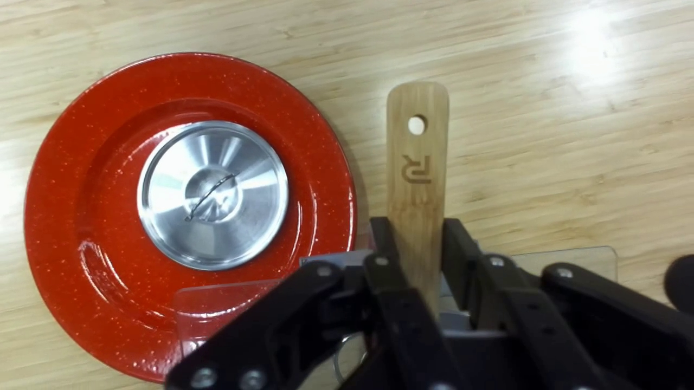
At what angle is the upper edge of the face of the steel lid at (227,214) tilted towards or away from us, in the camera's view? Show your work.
Normal (right, down, forward): [0.01, -0.07, -1.00]
Result: away by 1°
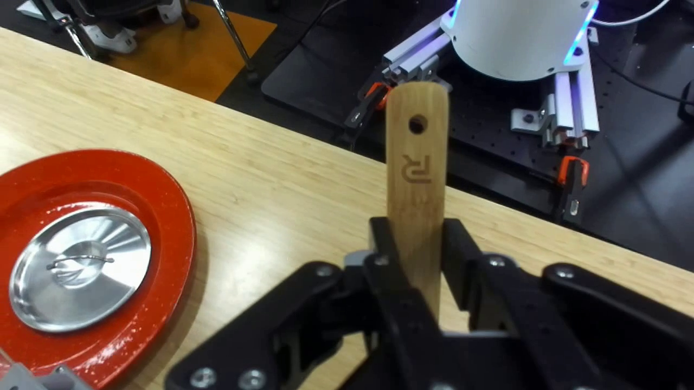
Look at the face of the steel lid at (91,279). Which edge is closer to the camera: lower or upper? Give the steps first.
Normal (right, down, forward): [0.01, -0.53, -0.84]
Result: lower
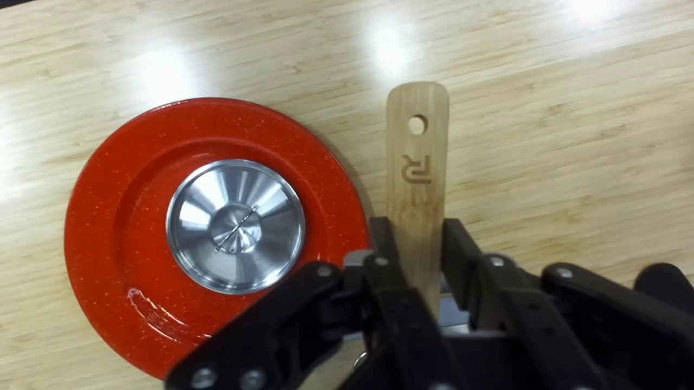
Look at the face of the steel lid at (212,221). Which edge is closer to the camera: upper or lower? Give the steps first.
Normal (right, down, forward): [0.03, 0.10, -0.99]
Result: upper
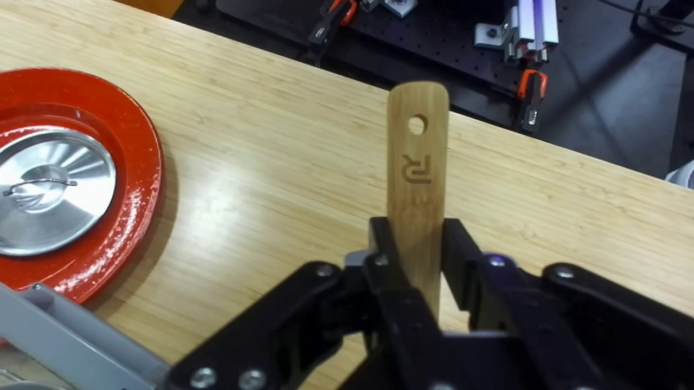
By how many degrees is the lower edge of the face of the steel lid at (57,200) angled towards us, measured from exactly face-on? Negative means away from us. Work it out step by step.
Normal (right, down, forward): [0.08, -0.41, -0.91]
Result: 27
